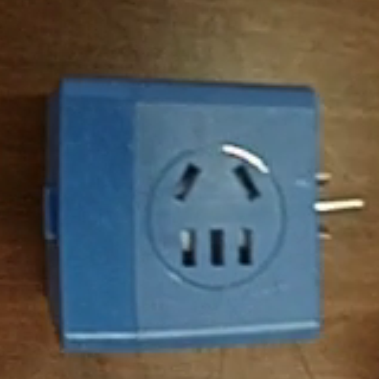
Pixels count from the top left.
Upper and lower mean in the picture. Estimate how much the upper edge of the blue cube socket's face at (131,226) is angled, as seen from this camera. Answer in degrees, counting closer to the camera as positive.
4
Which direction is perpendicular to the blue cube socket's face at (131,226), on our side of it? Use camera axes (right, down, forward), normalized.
[0.21, 0.03, -0.98]
